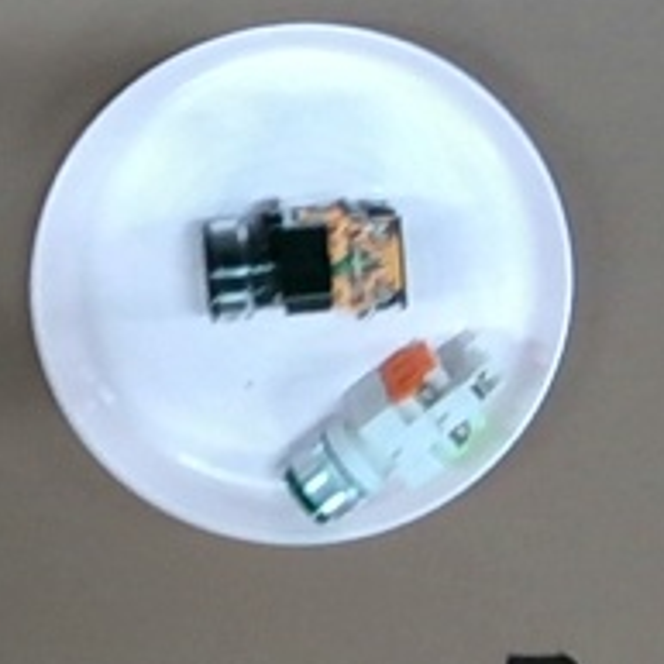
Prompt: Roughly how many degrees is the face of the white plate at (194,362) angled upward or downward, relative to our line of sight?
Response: 19° down

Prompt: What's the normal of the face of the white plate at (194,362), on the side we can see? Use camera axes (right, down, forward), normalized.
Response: [0.10, 0.31, -0.95]

